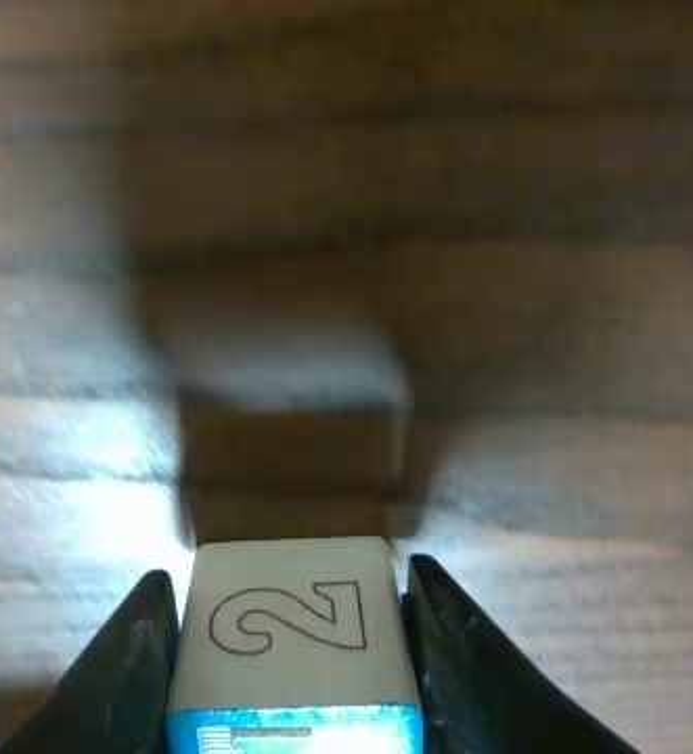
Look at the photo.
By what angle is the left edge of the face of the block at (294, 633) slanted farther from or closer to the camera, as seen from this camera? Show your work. Normal (right, down, forward): (-0.01, -0.91, -0.41)
Result: Farther by 3 degrees.
